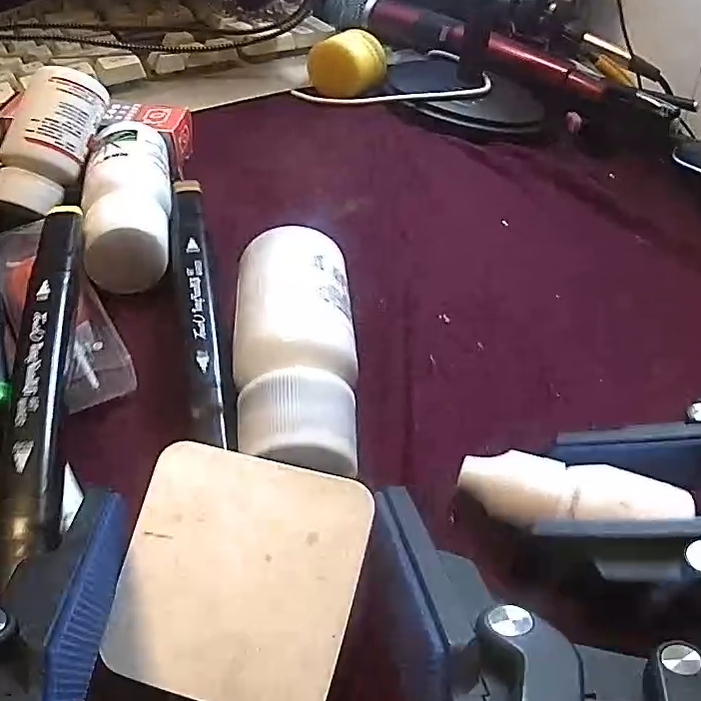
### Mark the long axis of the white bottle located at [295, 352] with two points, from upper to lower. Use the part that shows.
[290, 226] and [299, 478]

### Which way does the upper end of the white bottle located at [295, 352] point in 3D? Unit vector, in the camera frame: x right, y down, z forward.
(-0.08, -0.81, 0.59)

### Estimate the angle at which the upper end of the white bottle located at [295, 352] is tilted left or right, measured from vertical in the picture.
2 degrees left

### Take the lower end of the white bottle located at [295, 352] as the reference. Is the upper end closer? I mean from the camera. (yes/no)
No

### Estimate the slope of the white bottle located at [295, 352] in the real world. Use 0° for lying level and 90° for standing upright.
8 degrees

